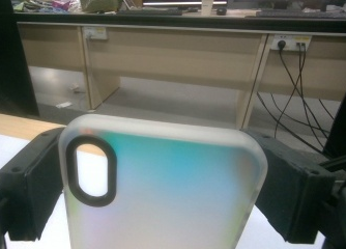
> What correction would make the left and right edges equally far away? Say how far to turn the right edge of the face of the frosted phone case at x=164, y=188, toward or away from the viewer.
turn it 1 deg toward the viewer
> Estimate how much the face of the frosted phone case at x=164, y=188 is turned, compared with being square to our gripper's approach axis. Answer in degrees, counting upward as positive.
-6
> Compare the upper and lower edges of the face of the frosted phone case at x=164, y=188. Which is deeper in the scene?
lower
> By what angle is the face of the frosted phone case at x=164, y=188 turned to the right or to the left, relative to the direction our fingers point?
6 deg left
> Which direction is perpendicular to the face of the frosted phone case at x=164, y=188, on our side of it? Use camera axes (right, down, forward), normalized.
(0.06, 0.40, -0.91)
